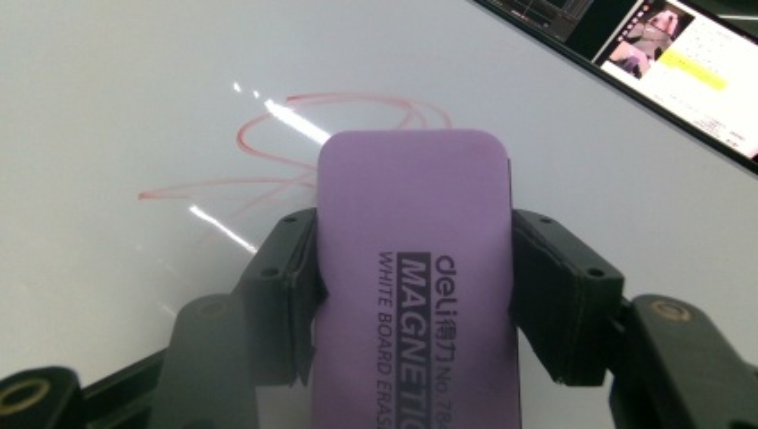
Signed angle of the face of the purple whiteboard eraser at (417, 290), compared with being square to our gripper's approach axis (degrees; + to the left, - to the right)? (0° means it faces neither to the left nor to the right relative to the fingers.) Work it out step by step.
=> Normal (right, down, forward): (-0.06, -0.03, -1.00)
Fingers: (-0.01, -0.31, 0.95)
Result: 4
